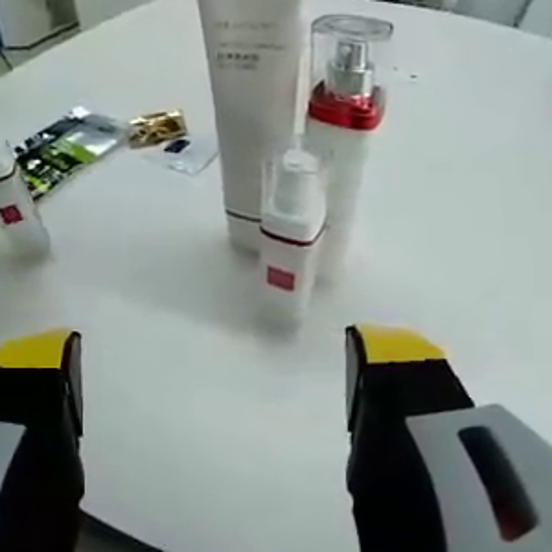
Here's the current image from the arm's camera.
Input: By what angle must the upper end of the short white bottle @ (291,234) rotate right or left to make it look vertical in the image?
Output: Turn it 5 degrees left.
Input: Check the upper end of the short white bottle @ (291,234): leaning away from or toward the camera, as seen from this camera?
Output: Toward.
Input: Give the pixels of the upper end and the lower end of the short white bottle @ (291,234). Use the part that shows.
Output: (296,148) and (282,320)
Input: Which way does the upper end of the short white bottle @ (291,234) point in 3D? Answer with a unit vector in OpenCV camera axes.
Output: [0.04, -0.71, -0.70]
